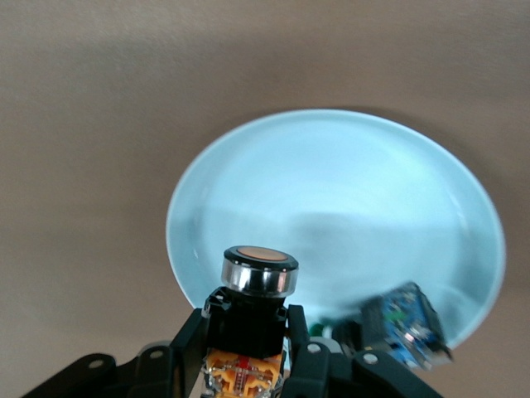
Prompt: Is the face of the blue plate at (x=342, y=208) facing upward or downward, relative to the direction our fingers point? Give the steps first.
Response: Normal (right, down, forward): (-0.23, 0.46, -0.86)
Fingers: (0.01, -0.08, 1.00)
Result: Downward

